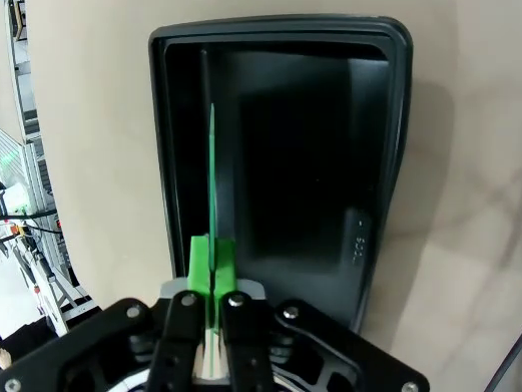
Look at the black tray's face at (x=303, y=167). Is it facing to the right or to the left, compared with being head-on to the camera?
To the left.
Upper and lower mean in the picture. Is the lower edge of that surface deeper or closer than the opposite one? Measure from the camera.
Deeper.
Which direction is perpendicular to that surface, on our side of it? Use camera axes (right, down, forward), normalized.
[-0.64, 0.33, -0.69]
